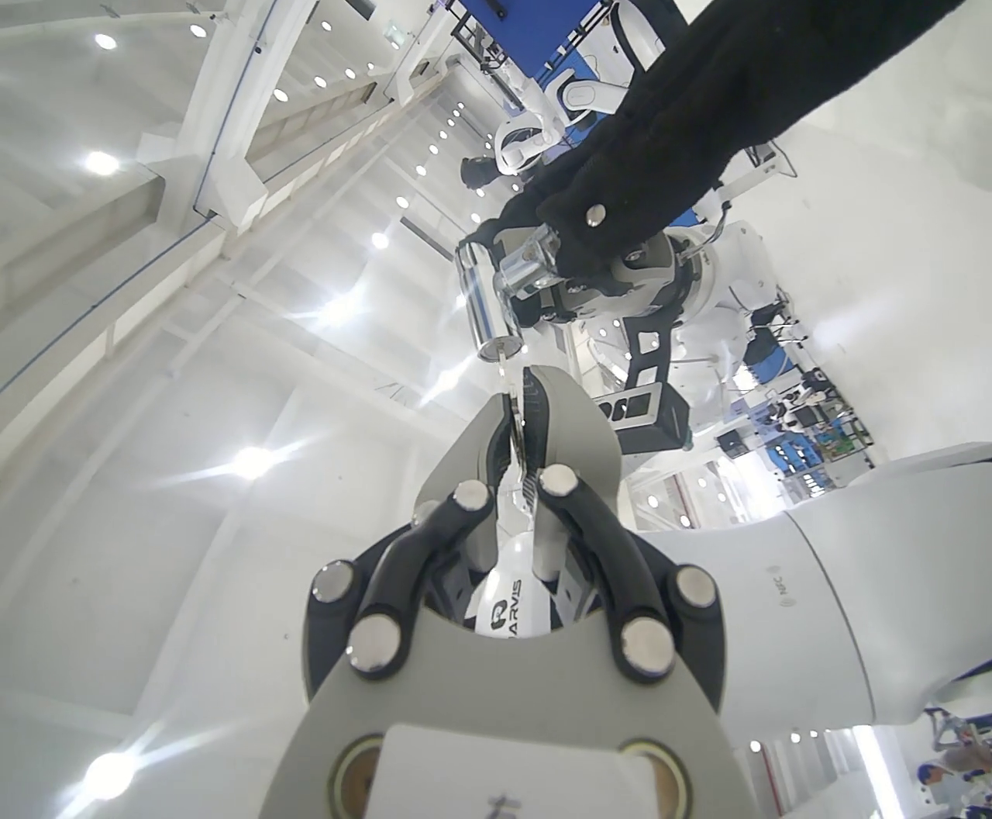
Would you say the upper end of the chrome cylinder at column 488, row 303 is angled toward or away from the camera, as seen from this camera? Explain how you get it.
Ends: upper column 471, row 242; lower column 503, row 360
Axis, lower to upper (right, down, forward): x=-0.22, y=-0.88, z=0.41
Result: away

